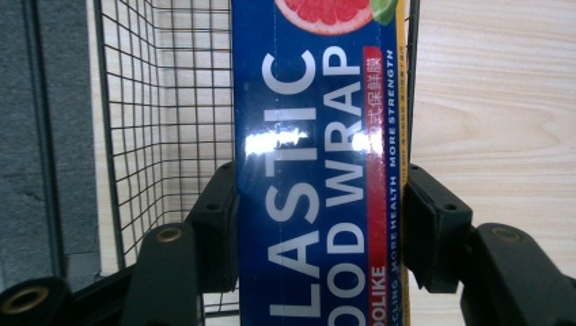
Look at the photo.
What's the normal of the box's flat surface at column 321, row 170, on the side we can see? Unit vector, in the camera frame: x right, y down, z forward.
[-0.05, 0.04, -1.00]
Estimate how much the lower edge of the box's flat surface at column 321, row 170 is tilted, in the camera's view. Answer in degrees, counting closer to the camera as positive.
-4
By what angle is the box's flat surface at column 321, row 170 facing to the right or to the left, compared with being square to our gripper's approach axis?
3° left
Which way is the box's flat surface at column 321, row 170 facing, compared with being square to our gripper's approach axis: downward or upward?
up
